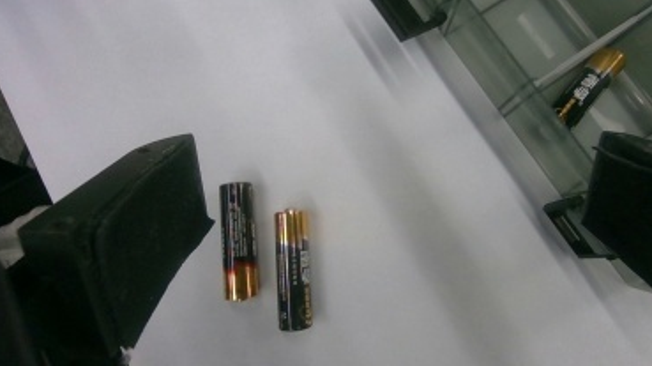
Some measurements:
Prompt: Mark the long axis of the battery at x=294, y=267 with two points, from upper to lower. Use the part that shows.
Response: x=292, y=209 and x=296, y=330

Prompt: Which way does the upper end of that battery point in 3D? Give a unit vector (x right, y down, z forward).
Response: (-0.05, -0.99, 0.11)

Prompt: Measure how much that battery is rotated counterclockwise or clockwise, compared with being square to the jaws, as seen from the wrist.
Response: 4° counterclockwise

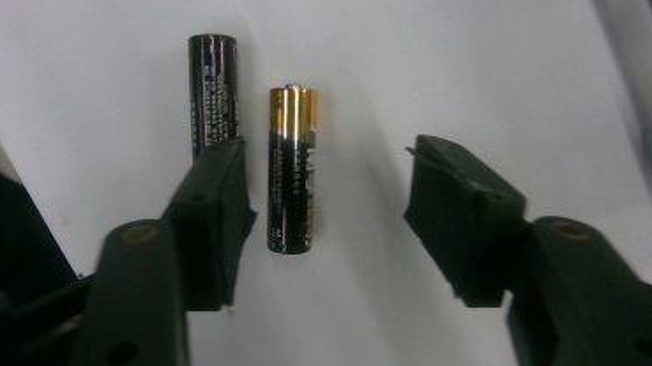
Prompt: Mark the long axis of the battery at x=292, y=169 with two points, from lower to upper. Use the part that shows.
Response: x=288, y=253 and x=296, y=84

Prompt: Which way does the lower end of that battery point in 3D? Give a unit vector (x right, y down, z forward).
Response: (-0.06, 0.99, 0.16)

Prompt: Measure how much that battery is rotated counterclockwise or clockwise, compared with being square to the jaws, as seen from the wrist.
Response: 3° clockwise

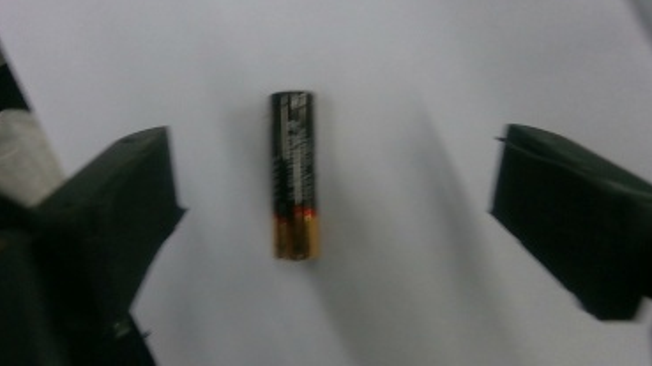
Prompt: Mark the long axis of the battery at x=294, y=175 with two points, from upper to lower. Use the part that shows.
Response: x=290, y=91 and x=297, y=260

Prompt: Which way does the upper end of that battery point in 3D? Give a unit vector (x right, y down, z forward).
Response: (-0.04, -0.99, -0.10)

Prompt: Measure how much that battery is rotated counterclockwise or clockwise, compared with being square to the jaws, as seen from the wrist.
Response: 3° counterclockwise

